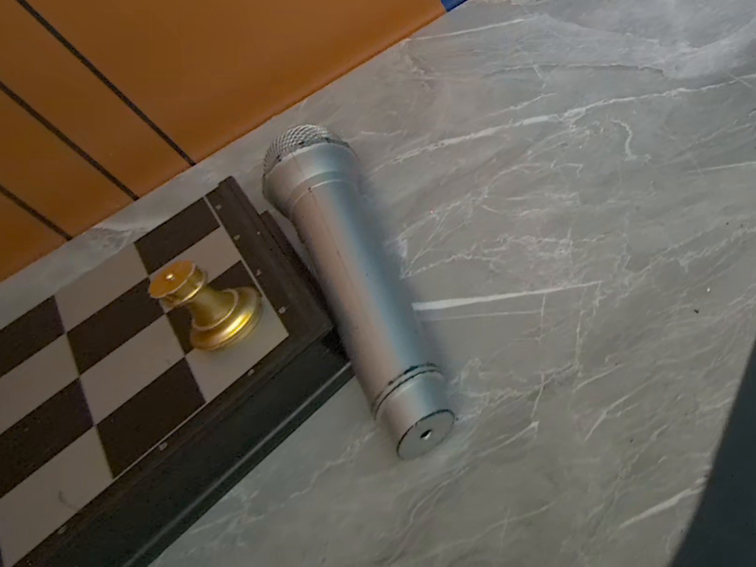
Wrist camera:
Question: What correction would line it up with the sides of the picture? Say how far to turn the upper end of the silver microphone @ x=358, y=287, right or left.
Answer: turn it right by 26°

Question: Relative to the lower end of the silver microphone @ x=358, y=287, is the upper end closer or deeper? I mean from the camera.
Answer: deeper

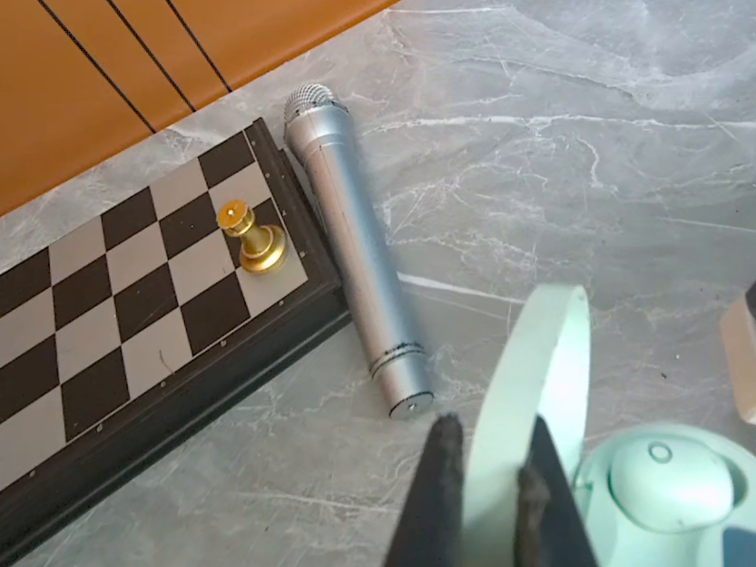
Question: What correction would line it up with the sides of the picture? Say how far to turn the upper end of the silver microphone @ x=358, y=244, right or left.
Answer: turn it right by 20°

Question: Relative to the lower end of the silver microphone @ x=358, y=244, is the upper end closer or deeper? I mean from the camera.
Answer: deeper

